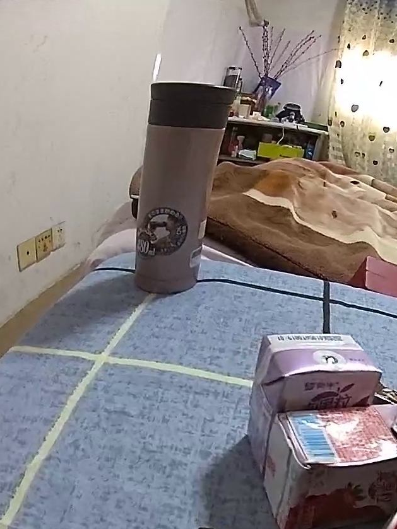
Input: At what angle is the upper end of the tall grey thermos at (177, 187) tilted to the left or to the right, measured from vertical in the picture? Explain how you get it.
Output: Ends: upper (200, 82); lower (163, 294)
Result: To the right by 10 deg.
